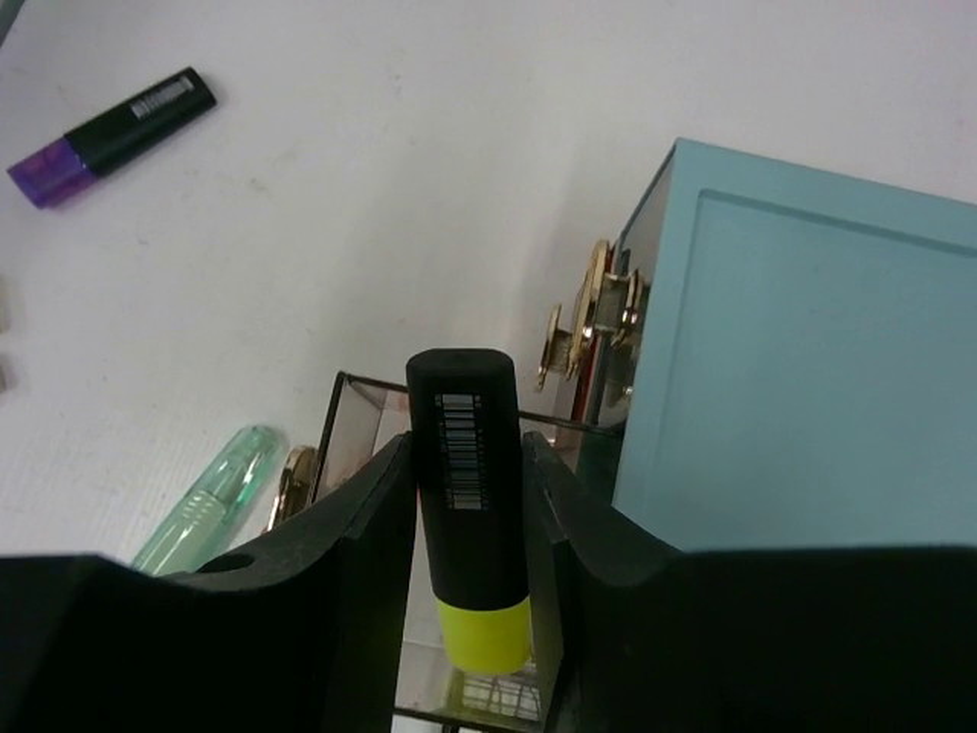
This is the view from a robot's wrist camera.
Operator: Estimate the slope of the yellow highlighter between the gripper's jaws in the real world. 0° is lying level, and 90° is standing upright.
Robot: 35°
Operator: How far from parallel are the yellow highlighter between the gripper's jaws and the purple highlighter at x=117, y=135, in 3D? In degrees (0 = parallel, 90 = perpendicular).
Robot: 66°
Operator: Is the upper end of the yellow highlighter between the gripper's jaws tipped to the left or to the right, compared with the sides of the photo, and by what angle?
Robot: left by 6°
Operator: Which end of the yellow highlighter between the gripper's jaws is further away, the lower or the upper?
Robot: lower
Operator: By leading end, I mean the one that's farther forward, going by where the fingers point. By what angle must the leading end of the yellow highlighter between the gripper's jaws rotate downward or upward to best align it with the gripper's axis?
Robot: turn it down by 65°
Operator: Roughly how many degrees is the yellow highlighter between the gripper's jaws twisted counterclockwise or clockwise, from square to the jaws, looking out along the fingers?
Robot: CCW by 4°
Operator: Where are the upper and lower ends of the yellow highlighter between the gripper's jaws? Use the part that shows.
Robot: x=454, y=347 and x=490, y=675
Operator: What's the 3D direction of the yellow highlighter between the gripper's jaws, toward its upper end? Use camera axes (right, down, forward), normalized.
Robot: [-0.08, -0.91, -0.41]
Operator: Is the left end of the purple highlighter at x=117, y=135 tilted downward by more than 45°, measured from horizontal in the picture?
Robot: no
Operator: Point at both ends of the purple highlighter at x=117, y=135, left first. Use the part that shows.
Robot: x=22, y=192 and x=204, y=83
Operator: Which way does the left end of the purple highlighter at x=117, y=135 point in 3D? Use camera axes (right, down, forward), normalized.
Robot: [-0.77, 0.61, -0.20]
